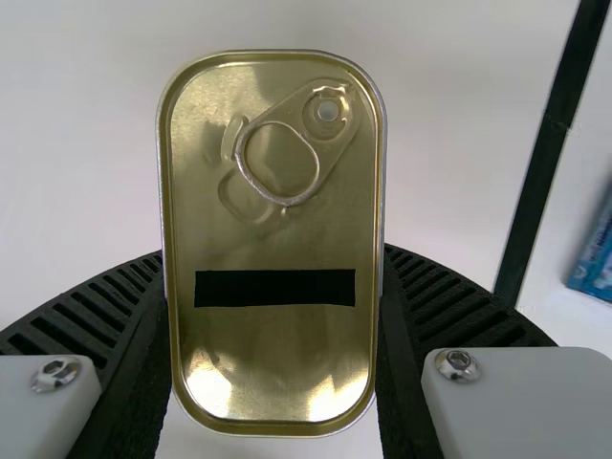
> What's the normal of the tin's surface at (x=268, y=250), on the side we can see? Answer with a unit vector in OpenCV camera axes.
x=-0.04, y=0.10, z=-0.99
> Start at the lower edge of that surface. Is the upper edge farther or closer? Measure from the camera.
Closer.
